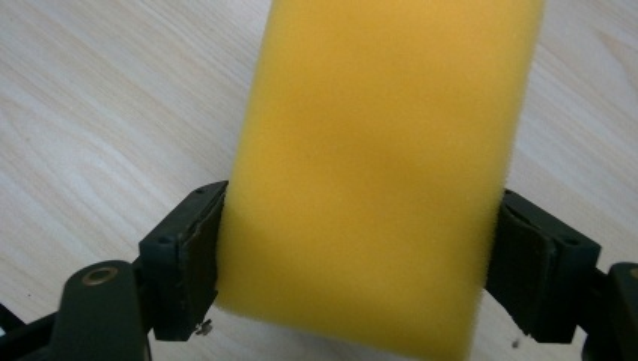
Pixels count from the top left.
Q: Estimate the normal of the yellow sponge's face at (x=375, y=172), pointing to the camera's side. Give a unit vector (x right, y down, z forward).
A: [-0.06, 0.01, -1.00]
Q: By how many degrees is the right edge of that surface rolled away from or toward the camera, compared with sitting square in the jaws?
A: 4° toward the camera
